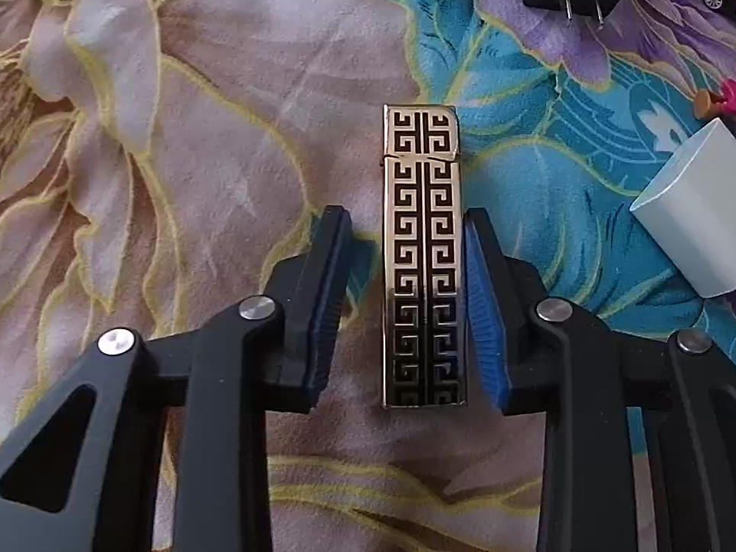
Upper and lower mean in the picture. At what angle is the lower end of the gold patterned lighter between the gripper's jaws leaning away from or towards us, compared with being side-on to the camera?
7 degrees towards.
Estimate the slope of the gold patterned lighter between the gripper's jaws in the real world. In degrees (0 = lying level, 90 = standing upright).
2 degrees.
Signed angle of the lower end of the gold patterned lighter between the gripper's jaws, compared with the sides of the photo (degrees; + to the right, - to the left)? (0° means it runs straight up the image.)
0
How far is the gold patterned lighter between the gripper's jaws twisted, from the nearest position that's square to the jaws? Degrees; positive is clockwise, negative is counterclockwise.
1
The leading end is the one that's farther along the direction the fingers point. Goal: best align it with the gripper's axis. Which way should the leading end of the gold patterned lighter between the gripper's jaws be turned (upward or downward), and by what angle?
Turn it 49 degrees down.
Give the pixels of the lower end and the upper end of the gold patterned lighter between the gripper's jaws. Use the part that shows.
<423, 407> and <422, 105>
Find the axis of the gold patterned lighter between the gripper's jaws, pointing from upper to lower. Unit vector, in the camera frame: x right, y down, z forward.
(-0.03, 1.00, -0.07)
